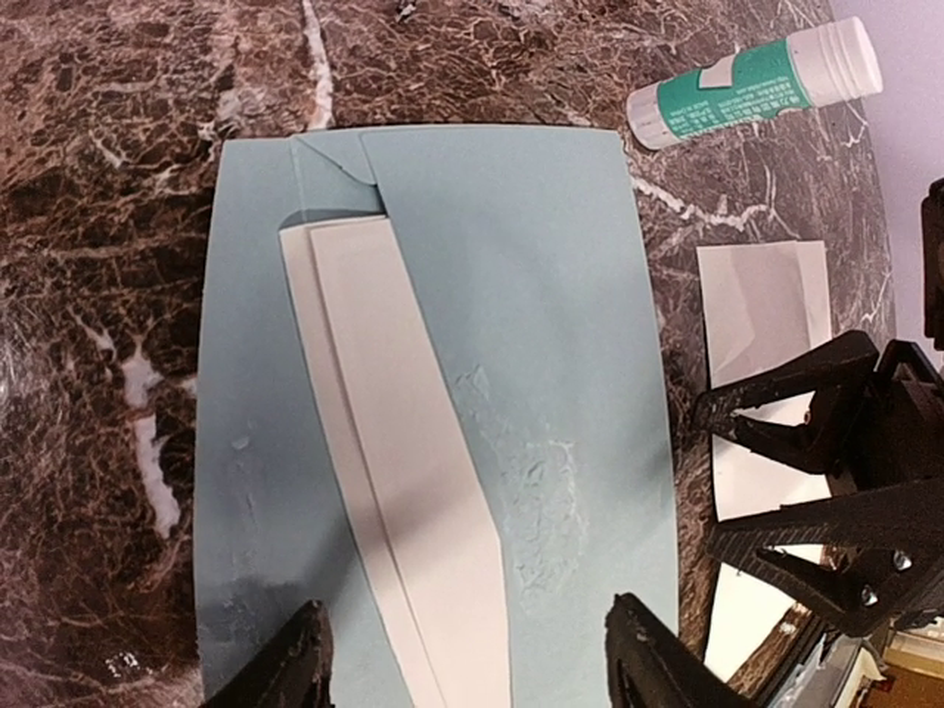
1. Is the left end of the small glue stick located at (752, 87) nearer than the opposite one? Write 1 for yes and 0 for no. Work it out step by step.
Ends: left (632, 129); right (874, 51)
Axis, right to left (right, down, forward): (-0.52, -0.02, 0.85)
Result: 0
